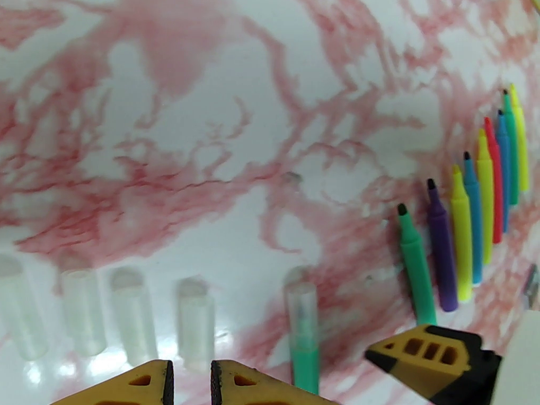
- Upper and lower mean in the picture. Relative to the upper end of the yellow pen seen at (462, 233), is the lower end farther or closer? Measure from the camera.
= farther
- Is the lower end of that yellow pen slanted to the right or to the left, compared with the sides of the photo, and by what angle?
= 4 deg to the right
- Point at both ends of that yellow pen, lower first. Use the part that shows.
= (464, 301) and (454, 165)
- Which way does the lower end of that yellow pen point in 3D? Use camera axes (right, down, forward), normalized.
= (0.31, 0.91, 0.26)
